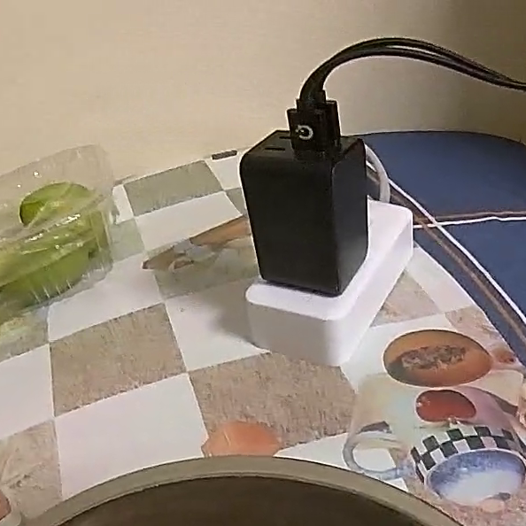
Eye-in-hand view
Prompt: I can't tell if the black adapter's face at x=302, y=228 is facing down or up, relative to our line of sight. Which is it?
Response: Down.

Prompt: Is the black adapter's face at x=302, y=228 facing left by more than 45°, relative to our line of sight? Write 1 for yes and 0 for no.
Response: 0

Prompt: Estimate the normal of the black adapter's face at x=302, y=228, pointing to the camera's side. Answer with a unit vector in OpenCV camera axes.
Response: (-0.37, 0.56, -0.74)

